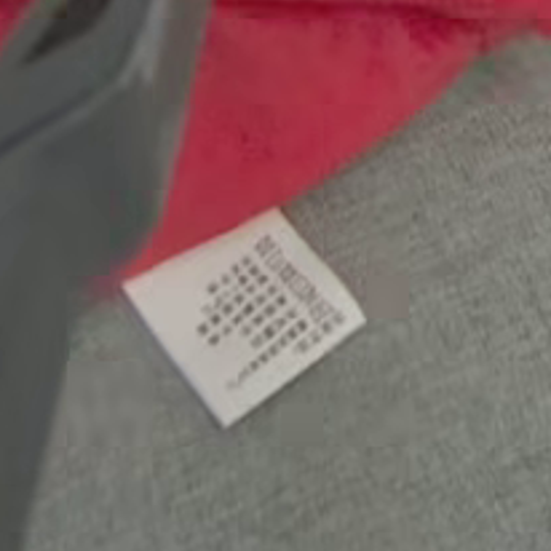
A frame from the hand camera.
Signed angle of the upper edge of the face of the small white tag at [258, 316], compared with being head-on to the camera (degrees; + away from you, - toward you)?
25
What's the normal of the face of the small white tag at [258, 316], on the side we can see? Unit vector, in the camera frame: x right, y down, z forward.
x=-0.12, y=-0.44, z=-0.89
